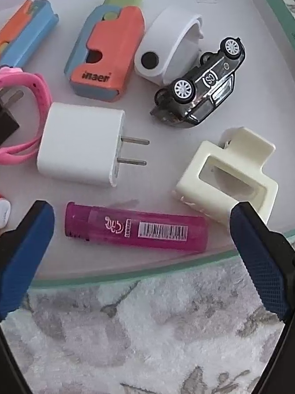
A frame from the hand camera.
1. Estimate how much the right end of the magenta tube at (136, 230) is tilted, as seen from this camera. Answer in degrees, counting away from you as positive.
-2
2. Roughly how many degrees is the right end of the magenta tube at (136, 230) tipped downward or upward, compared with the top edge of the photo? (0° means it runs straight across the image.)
down by 7°
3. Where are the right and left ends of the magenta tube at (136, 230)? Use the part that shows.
(208, 237) and (64, 218)
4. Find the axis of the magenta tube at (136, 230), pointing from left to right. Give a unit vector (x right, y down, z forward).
(0.99, 0.12, 0.00)
